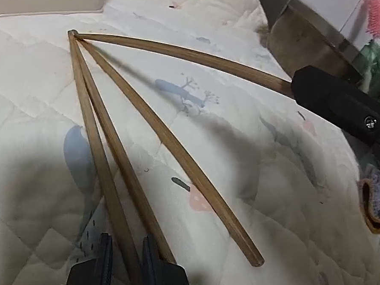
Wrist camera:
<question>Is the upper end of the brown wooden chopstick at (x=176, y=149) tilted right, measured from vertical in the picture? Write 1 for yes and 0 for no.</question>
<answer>0</answer>
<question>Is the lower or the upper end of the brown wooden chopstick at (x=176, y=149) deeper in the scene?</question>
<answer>Upper.</answer>
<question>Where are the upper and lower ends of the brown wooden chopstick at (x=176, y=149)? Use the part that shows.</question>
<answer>(x=83, y=40) and (x=260, y=265)</answer>
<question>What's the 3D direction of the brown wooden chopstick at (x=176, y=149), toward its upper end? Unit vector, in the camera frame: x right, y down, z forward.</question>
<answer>(-0.61, -0.74, 0.30)</answer>
